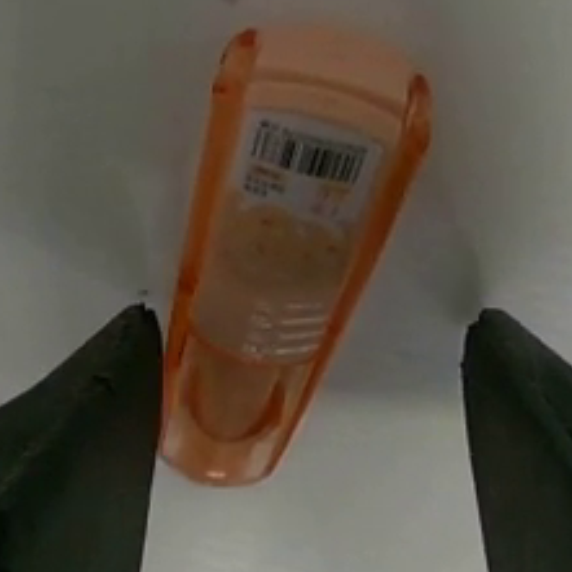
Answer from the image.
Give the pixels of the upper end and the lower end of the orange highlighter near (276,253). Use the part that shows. (348,31) and (202,482)
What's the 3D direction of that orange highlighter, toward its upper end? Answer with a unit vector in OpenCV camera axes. [0.23, -0.67, -0.71]
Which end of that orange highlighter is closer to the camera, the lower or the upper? upper
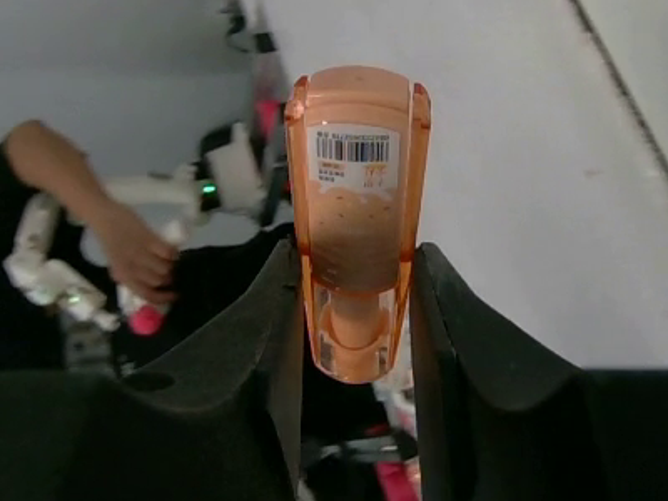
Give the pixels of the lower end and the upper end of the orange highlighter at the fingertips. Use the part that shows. (352,383) and (362,67)
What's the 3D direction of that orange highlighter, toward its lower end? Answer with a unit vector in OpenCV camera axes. [0.00, 0.74, 0.67]
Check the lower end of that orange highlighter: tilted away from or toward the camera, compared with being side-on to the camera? away
